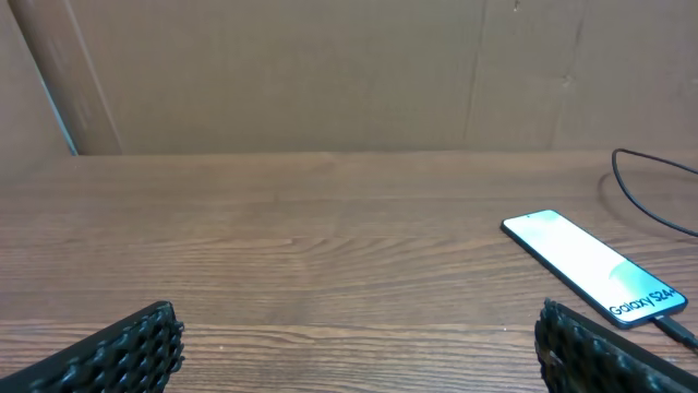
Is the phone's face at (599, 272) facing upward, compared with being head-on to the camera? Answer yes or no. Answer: yes
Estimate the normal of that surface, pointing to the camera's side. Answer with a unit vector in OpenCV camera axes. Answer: [-0.07, -0.86, -0.51]
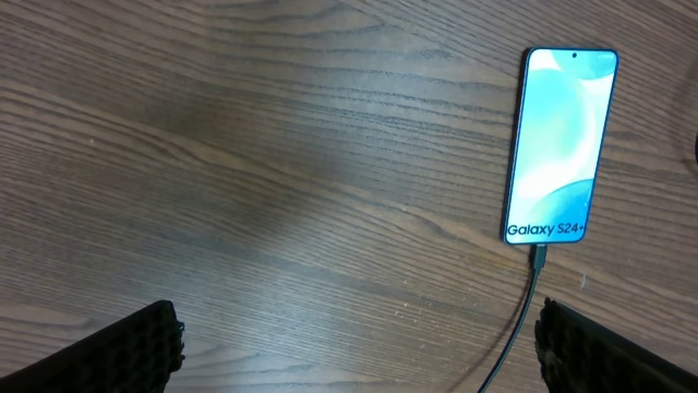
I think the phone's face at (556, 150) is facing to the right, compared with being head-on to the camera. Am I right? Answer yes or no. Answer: yes
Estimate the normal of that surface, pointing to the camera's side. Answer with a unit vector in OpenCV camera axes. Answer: [0.09, 0.25, -0.96]
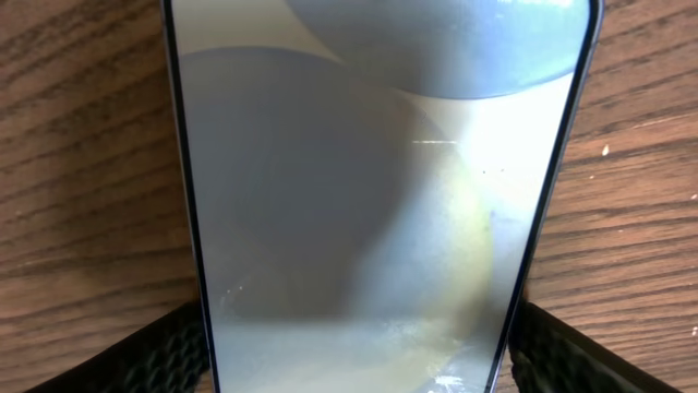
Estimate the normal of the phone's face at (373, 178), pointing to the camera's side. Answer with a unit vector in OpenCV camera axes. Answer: [0.00, 0.38, -0.93]
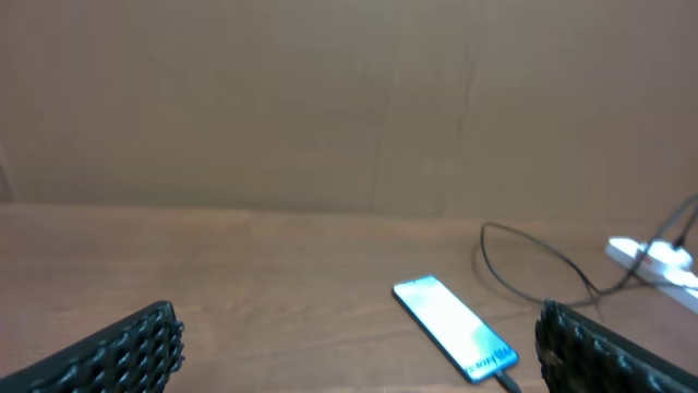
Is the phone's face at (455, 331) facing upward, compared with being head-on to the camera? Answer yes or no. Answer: yes
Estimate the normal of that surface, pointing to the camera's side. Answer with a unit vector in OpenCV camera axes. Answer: [0.07, -0.90, -0.43]
